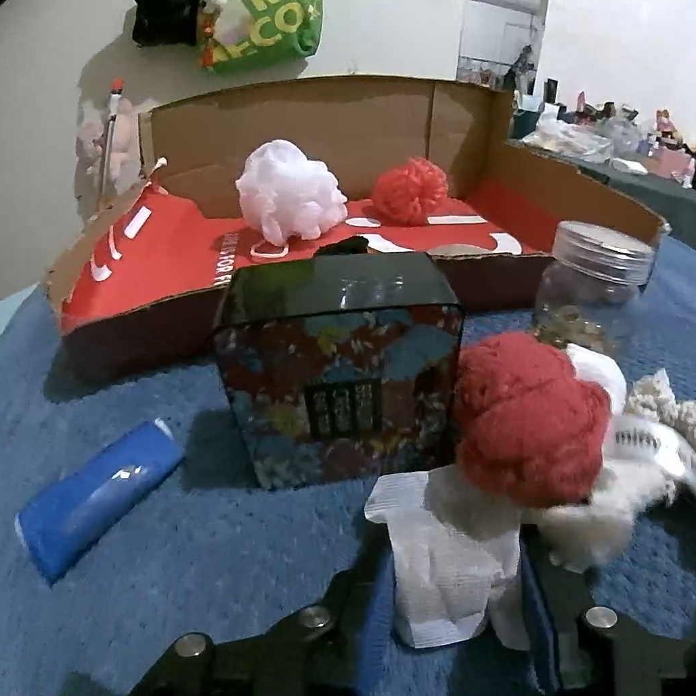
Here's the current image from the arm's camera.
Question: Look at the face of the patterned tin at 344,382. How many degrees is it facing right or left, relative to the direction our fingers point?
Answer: 18 degrees right

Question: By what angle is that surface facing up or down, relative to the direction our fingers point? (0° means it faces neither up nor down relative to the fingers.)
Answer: 30 degrees down

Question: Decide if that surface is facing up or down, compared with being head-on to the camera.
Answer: Down

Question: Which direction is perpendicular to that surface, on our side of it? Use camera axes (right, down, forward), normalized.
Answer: [0.09, 0.53, -0.84]

